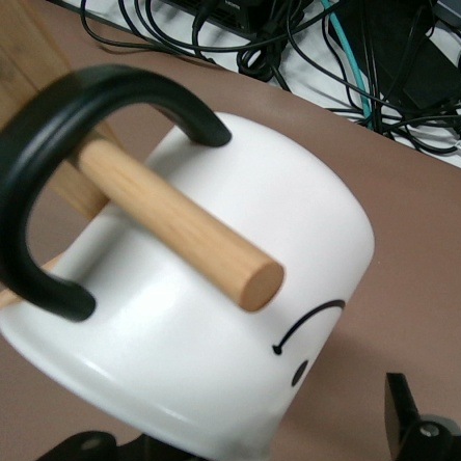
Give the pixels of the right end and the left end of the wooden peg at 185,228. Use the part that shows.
272,298 and 83,146

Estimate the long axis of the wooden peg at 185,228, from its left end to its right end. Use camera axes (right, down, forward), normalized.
(0.60, 0.46, -0.65)

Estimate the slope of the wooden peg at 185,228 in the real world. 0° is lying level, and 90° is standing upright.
21 degrees

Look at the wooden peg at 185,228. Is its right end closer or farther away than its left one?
closer

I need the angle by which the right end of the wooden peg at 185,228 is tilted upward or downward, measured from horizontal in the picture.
down by 39 degrees

